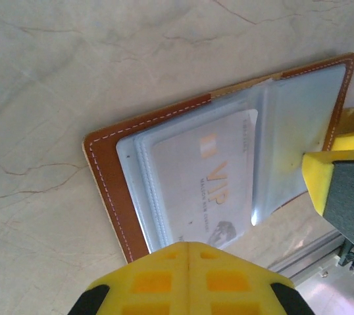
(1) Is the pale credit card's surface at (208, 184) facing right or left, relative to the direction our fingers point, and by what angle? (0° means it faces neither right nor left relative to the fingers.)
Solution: Right by 32°
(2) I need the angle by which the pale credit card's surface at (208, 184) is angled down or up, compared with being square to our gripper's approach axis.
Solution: Down by 3°
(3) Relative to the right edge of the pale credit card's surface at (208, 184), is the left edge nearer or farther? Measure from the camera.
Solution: Nearer
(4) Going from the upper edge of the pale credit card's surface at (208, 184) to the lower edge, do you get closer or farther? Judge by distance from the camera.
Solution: Farther
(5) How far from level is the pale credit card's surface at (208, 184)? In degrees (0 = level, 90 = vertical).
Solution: 4°
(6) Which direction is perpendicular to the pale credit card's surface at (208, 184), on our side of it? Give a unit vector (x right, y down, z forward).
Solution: x=0.51, y=0.40, z=-0.76
